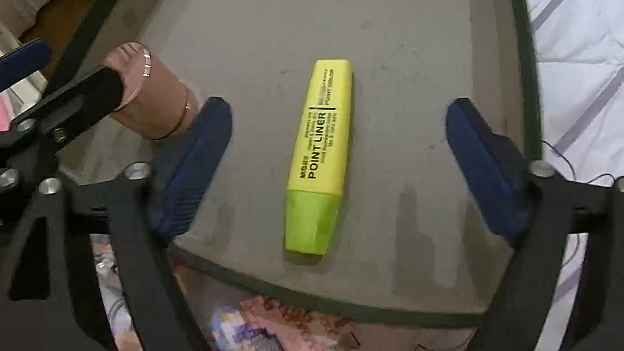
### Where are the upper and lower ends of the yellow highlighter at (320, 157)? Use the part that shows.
(334, 58) and (306, 253)

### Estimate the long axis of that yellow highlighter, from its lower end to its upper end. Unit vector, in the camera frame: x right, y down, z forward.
(0.15, -0.97, 0.20)

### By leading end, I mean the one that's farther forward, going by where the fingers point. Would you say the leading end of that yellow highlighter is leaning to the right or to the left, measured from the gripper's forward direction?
right

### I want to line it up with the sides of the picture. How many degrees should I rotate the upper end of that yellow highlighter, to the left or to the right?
turn it left by 8 deg

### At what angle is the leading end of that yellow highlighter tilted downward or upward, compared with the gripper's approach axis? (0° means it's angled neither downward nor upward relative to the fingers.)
up by 36 deg

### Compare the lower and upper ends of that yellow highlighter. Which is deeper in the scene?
upper

